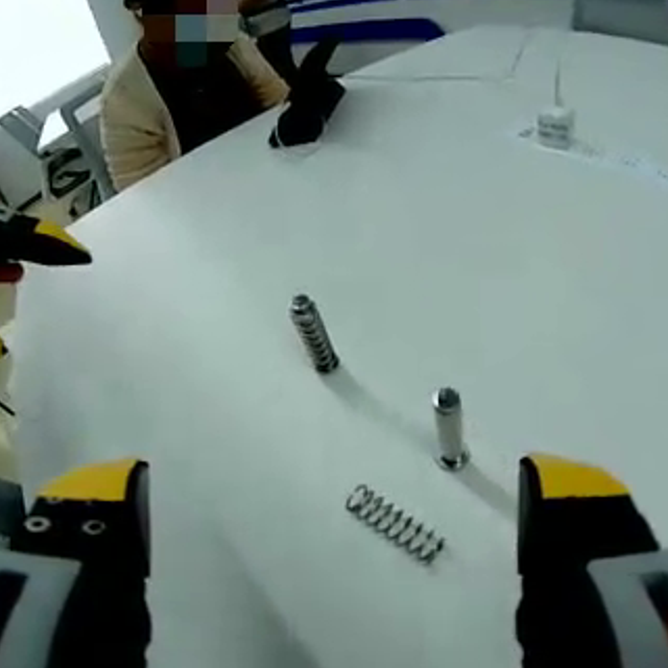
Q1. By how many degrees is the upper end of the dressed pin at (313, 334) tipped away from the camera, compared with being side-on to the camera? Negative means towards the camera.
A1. -45

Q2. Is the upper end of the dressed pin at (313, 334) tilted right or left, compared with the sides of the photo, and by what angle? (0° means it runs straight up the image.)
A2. 24 deg left

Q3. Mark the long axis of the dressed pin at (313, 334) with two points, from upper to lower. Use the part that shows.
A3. (296, 295) and (330, 372)

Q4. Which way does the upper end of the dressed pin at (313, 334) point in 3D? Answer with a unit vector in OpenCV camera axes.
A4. (-0.26, -0.65, -0.71)

